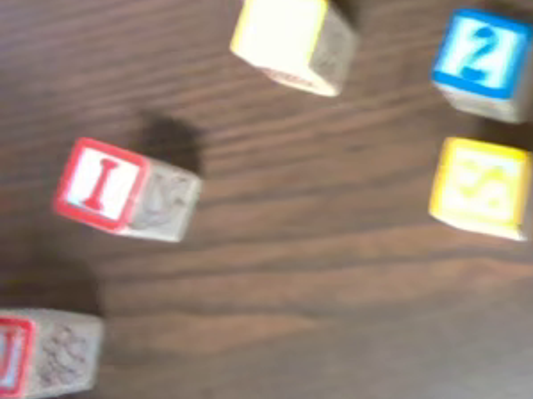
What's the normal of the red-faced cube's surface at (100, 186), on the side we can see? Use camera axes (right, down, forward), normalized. x=-0.51, y=-0.15, z=-0.85
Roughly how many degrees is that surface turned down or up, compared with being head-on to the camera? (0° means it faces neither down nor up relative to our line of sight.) 12 deg up
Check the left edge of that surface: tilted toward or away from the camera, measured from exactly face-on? away
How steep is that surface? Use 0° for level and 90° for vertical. 1 deg
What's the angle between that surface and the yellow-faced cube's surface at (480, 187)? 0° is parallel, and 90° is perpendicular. 2 deg
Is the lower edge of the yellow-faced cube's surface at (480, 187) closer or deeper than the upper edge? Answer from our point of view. closer
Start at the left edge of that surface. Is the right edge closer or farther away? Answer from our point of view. closer
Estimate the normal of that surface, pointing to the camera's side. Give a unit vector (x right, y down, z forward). x=-0.53, y=-0.12, z=-0.84
